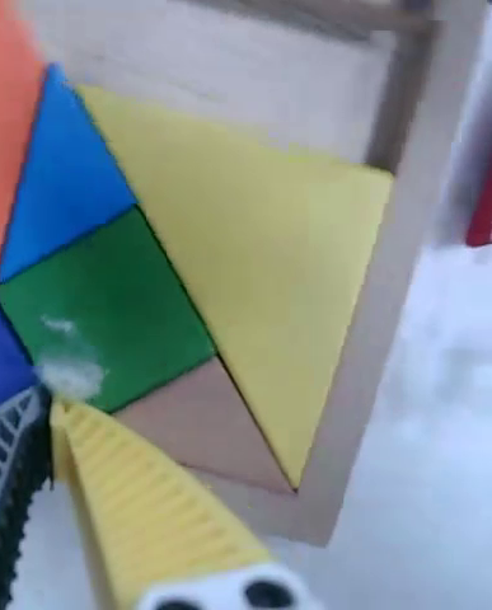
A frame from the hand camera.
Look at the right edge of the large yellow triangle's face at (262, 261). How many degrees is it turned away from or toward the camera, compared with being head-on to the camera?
14 degrees away
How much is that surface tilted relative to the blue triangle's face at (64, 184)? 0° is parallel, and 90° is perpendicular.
2 degrees
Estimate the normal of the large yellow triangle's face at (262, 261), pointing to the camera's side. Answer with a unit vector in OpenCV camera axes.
(0.22, 0.05, -0.97)
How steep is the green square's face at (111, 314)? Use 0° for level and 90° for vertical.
1 degree
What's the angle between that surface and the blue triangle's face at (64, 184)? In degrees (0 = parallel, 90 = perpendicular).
2 degrees
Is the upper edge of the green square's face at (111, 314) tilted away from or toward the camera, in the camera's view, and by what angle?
5 degrees toward
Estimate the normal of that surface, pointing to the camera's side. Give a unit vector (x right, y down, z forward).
(0.21, 0.07, -0.98)
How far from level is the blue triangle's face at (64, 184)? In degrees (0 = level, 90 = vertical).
1 degree
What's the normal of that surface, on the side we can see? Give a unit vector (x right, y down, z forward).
(0.19, 0.04, -0.98)
